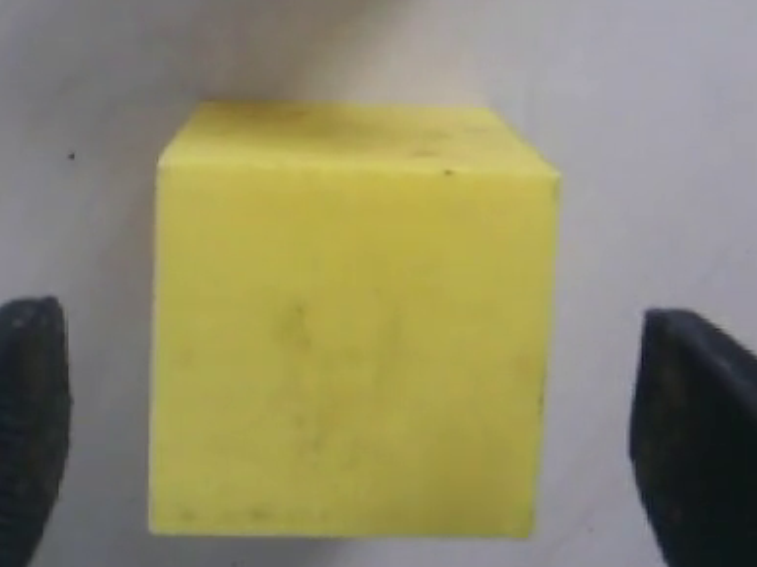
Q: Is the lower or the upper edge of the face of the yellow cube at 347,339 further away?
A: The lower edge.
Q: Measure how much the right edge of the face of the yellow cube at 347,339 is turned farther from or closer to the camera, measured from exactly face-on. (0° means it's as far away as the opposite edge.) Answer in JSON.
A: {"direction": "farther", "degrees": 2}
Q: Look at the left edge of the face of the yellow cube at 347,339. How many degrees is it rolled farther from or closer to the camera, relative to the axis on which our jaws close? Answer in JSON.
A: {"direction": "closer", "degrees": 2}
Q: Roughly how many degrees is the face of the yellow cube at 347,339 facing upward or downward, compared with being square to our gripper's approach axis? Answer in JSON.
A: {"direction": "up", "degrees": 12}
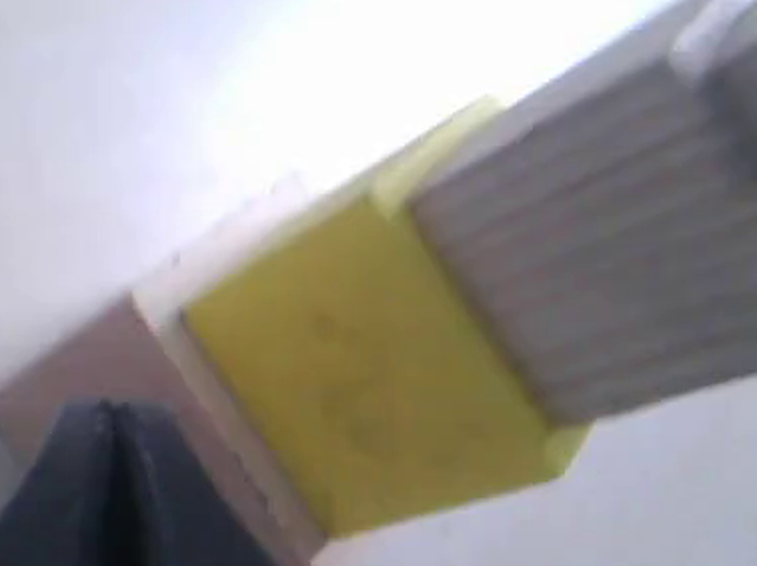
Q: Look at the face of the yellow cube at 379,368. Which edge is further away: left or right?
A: The left edge.
